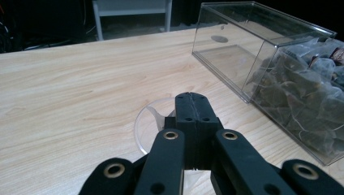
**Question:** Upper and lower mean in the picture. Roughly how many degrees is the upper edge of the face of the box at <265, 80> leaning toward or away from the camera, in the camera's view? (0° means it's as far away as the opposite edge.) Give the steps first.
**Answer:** Normal (right, down, forward): (-0.85, 0.29, -0.44)
Result: toward the camera by 16°

